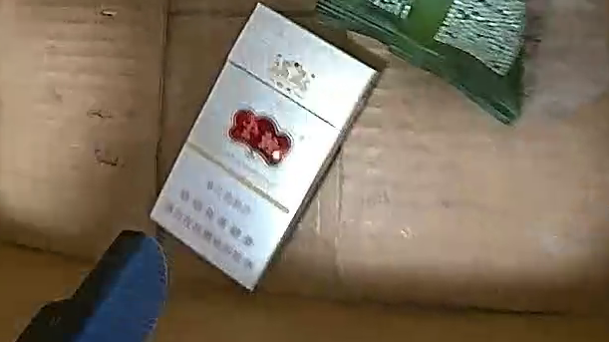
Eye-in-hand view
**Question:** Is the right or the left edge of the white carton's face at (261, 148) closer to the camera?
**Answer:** Right

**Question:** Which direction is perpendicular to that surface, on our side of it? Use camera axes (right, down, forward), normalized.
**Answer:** [-0.32, 0.12, -0.94]

